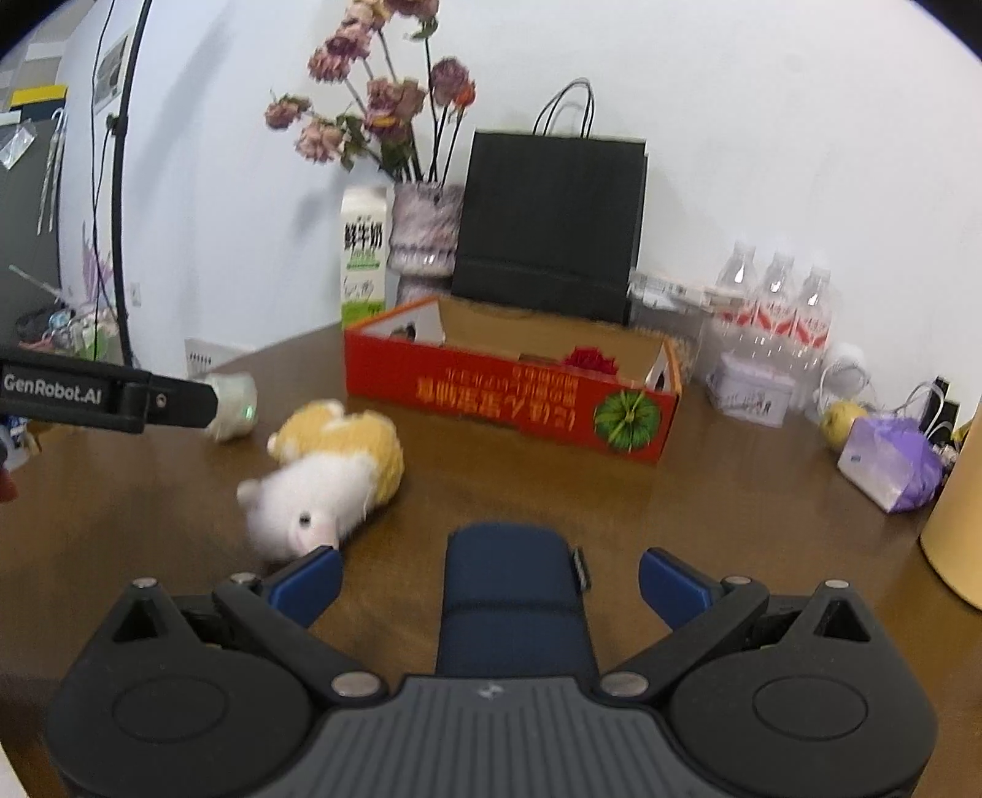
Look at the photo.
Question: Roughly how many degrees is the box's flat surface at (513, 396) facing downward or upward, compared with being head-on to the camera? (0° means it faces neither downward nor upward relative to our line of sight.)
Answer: 23° downward

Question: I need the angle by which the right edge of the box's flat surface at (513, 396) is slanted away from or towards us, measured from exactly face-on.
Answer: 17° towards us

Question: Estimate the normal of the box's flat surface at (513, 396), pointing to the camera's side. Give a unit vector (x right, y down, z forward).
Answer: (-0.32, 0.38, -0.87)

